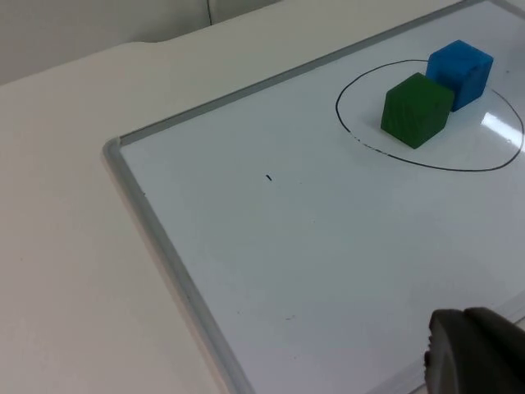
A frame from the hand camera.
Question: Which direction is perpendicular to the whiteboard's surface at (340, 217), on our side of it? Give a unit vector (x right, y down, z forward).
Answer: (-0.07, -0.67, -0.74)

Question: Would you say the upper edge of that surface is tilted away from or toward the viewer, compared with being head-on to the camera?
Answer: Away.

